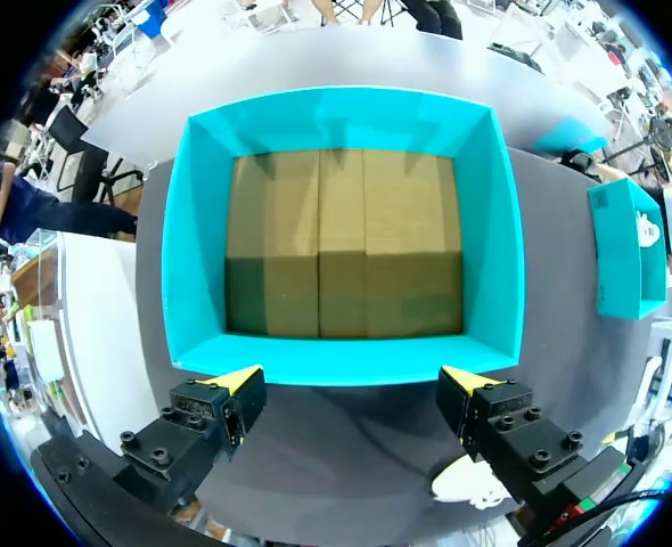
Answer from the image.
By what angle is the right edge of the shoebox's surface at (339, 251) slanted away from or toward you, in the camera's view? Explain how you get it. Normal (right, down, forward): x=-0.06, y=-0.02, z=-1.00
Result: 2 degrees toward me
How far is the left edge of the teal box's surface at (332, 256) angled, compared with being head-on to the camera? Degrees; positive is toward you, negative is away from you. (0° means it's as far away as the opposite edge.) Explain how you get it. Normal (right, down, forward): x=-0.06, y=-0.02, z=-1.00
Result: -4
